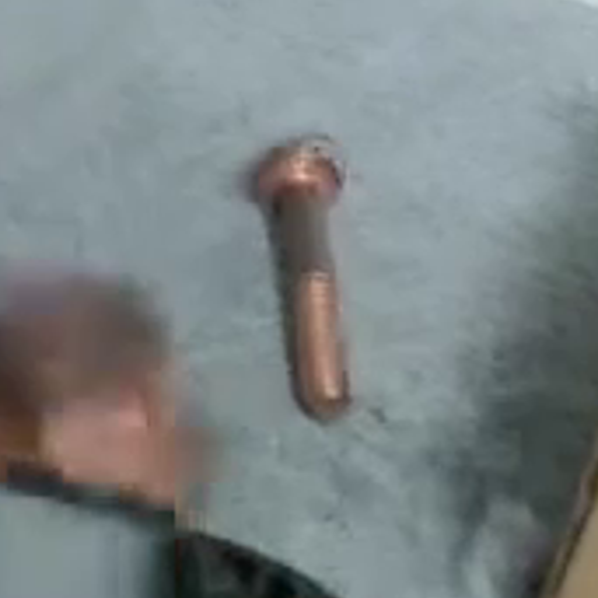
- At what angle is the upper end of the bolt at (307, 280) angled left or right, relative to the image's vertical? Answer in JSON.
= {"direction": "left", "degrees": 8}
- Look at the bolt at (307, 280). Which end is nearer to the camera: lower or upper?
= Lower.
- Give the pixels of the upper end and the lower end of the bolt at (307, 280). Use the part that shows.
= (288, 139) and (326, 421)
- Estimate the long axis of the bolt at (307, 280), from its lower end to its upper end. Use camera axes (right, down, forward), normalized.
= [-0.08, -0.66, 0.75]
